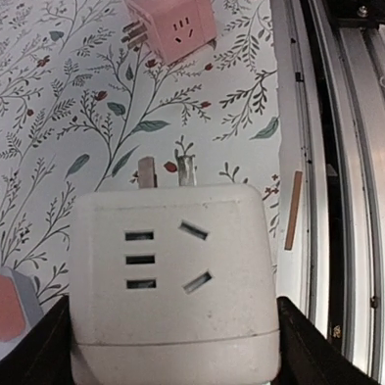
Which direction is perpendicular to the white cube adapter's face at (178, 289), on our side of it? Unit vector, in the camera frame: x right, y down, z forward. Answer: (0.03, -0.28, -0.96)
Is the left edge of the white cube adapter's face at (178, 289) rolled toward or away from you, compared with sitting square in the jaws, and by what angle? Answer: away by 1°
